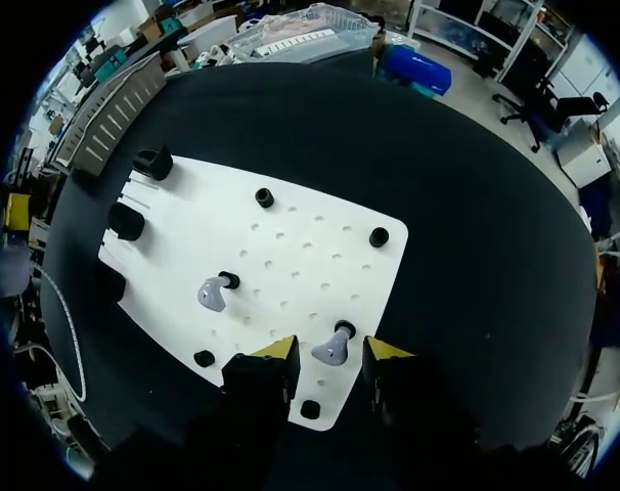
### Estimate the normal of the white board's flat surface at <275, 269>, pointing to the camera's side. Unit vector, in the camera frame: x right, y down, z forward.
[-0.10, -0.23, -0.97]

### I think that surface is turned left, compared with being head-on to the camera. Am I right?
yes

